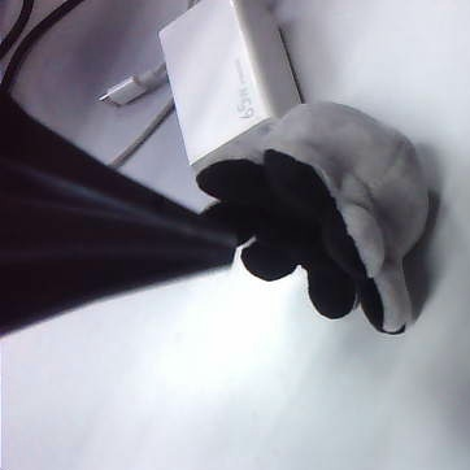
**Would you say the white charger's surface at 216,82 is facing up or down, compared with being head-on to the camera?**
Up.

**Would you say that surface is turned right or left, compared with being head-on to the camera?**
Left.

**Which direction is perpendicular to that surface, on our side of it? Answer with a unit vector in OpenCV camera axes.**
[-0.64, -0.23, -0.73]

